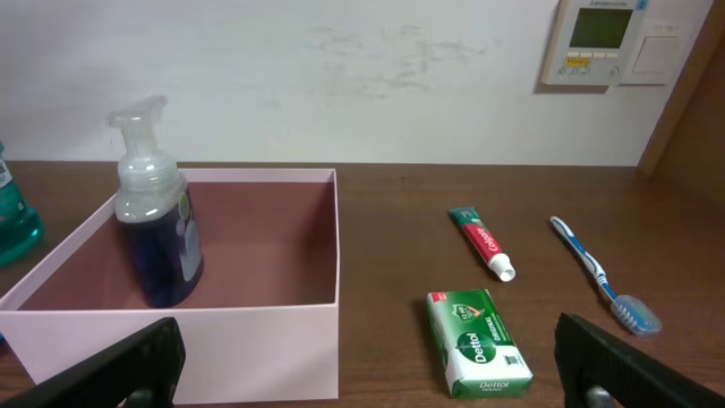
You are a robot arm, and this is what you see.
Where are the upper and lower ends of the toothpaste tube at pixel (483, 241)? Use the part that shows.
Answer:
(457, 204) and (510, 280)
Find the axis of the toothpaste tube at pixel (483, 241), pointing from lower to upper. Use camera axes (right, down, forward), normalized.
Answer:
x=-0.10, y=-0.45, z=0.89
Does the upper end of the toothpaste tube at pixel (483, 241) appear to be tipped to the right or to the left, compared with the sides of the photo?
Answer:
left
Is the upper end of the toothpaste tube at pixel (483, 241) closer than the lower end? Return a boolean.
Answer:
false
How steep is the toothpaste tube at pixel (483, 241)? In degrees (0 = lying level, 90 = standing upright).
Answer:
2 deg
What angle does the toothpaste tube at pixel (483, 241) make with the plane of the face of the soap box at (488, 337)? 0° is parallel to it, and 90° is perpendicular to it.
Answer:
3 deg
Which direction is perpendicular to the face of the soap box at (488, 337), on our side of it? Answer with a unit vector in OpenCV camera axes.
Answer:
x=0.02, y=-0.86, z=-0.50
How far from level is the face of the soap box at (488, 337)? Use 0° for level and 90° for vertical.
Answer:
2 deg
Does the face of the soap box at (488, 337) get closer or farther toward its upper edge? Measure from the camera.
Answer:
farther
